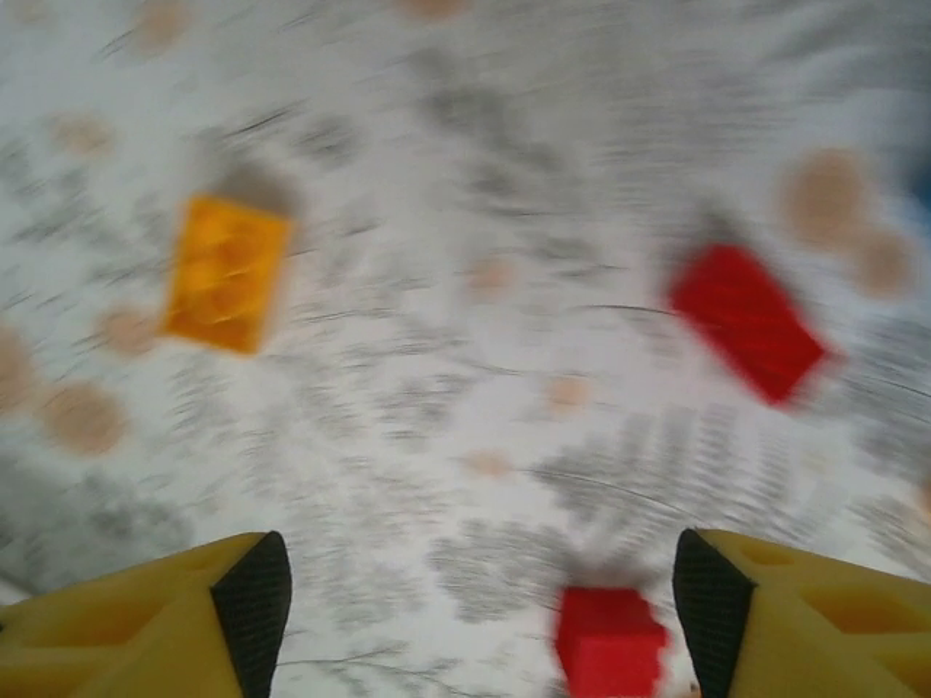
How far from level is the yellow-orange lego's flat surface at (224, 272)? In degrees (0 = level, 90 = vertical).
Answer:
2°
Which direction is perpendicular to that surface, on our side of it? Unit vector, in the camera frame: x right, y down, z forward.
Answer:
[0.15, 0.21, -0.97]
